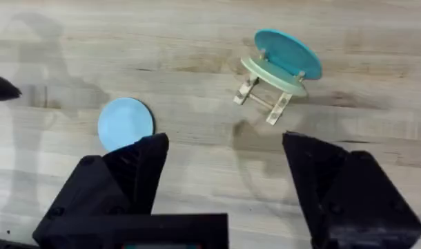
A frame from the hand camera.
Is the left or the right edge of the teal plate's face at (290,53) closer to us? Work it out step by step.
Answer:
Normal (right, down, forward): [-0.56, 0.82, -0.11]
Result: right
